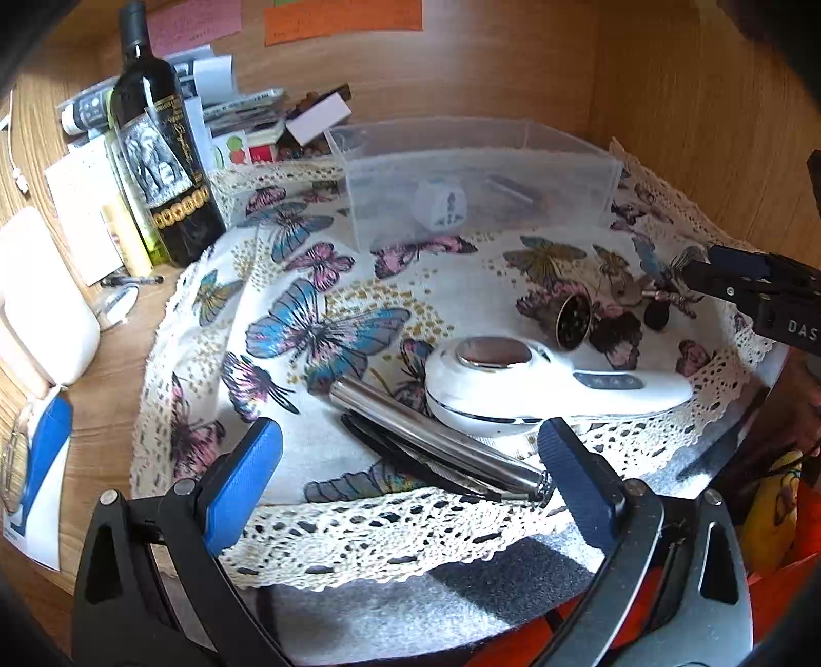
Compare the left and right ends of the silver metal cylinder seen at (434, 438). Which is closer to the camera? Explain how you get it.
Ends: right (538, 488); left (334, 380)
Axis, left to right (right, down, forward): x=0.84, y=0.39, z=-0.37
Result: The right end

